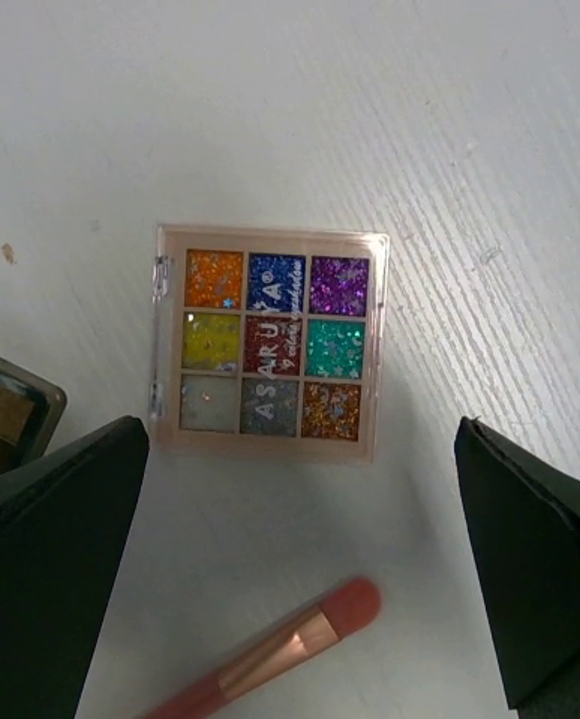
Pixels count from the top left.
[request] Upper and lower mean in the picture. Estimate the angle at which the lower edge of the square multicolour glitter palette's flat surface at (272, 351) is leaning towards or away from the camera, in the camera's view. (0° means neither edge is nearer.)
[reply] 3° away from the camera
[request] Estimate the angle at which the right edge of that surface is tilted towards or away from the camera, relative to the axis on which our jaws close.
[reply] 3° towards the camera
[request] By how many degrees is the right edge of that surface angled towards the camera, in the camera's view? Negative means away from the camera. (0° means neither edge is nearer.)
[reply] 8
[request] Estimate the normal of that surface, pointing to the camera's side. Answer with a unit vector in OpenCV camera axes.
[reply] x=-0.11, y=0.07, z=-0.99
